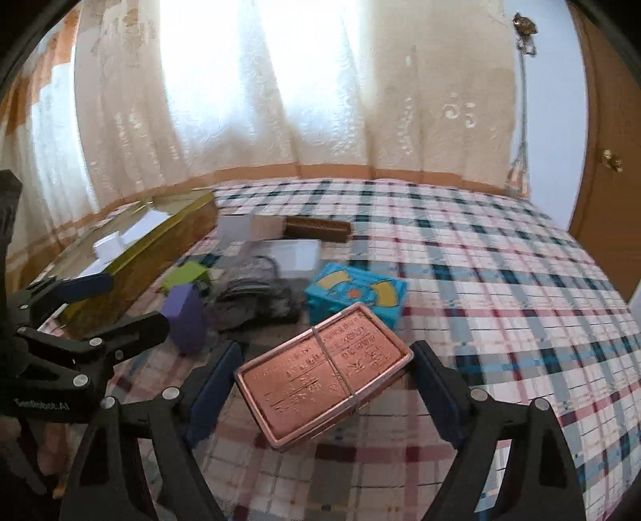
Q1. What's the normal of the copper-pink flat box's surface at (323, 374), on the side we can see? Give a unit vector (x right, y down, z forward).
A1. [-0.05, -0.76, -0.64]

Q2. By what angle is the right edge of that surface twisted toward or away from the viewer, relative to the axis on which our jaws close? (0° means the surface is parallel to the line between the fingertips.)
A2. 3° toward

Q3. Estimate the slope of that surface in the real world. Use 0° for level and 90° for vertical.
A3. 6°

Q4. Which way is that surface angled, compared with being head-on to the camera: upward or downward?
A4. Up

